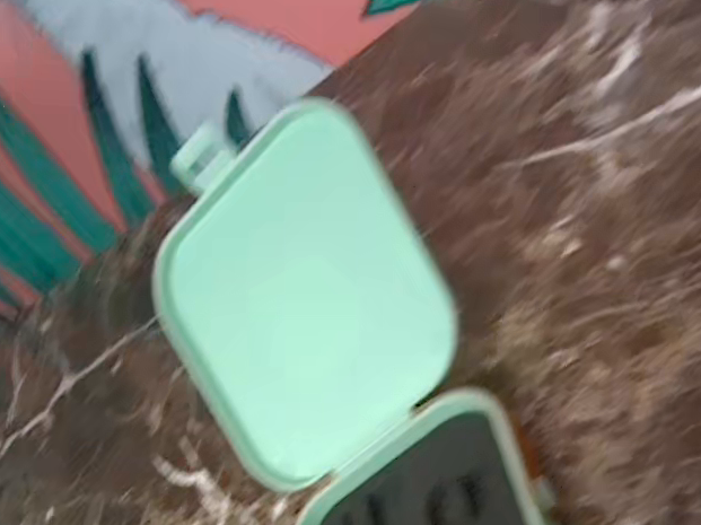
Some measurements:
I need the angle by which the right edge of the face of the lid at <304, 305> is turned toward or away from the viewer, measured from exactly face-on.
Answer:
toward by 25 degrees
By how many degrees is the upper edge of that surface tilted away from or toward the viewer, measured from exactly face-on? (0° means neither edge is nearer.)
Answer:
0 degrees
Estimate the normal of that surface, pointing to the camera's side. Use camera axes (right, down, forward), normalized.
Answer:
(-0.37, -0.05, -0.93)
